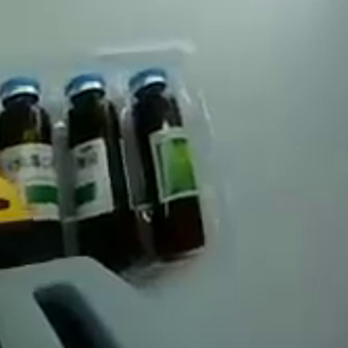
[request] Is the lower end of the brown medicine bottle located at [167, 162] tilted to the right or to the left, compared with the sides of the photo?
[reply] right
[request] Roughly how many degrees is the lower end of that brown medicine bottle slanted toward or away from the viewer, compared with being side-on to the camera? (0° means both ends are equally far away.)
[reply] 17° toward
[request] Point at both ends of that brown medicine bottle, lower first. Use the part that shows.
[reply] [181, 256] and [144, 69]
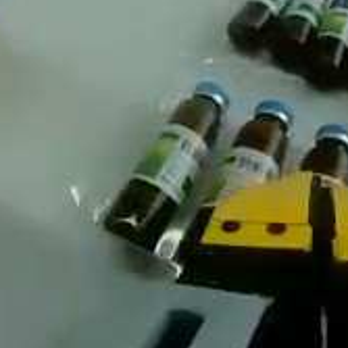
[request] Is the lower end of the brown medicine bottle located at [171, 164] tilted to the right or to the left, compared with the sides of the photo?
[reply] left
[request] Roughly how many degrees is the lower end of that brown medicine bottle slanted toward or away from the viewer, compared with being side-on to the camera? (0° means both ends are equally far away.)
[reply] 33° toward
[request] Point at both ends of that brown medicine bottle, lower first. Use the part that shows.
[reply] [125, 241] and [219, 86]
